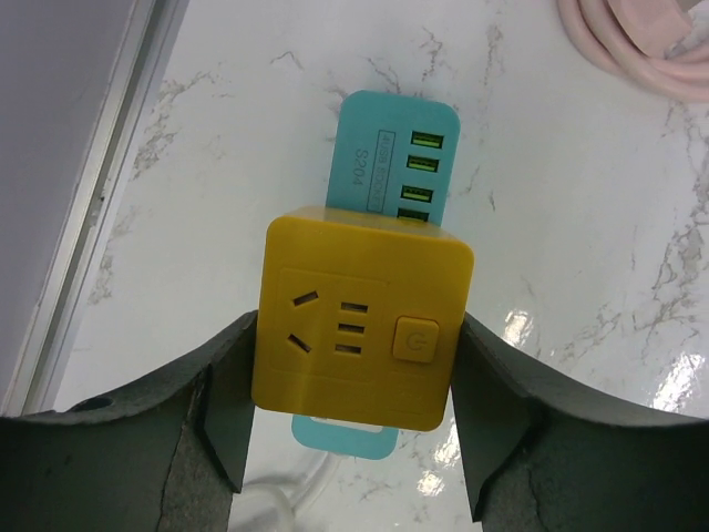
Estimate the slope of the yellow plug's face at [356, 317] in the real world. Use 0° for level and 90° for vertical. 4°
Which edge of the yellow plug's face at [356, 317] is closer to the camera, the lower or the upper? The upper edge
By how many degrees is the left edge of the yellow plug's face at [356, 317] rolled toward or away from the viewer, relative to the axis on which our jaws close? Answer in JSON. {"direction": "none", "degrees": 0}
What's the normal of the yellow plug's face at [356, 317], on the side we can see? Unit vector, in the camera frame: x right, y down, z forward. x=-0.01, y=0.16, z=-0.99
